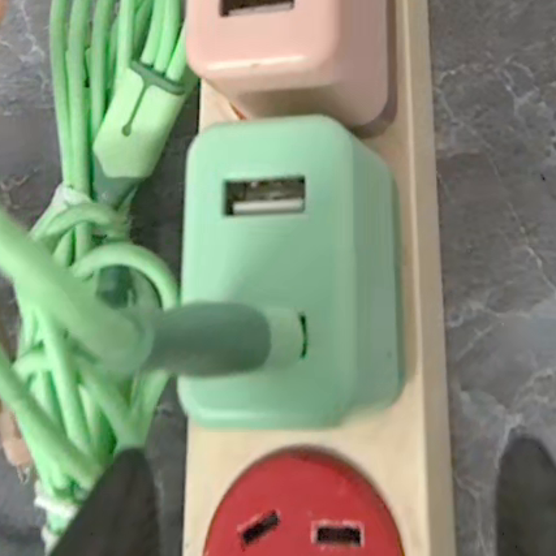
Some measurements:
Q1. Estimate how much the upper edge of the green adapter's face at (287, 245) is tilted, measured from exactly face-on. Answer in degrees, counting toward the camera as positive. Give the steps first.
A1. Normal (right, down, forward): (-0.25, -0.02, -0.97)
Result: -3

